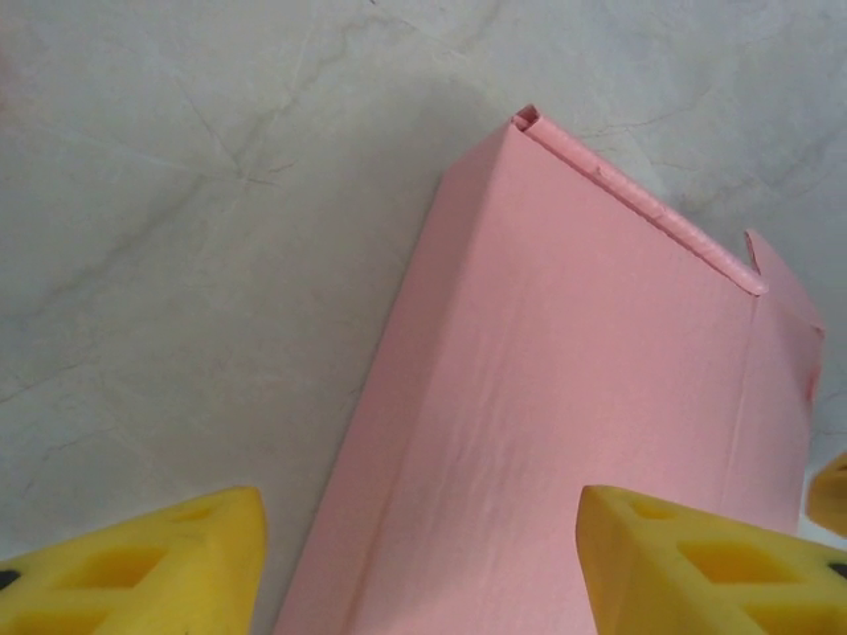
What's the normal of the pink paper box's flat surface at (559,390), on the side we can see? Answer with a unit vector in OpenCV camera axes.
x=0.46, y=-0.10, z=-0.88
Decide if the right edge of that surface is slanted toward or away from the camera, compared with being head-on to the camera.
Away from the camera
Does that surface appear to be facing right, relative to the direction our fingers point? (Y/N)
Y
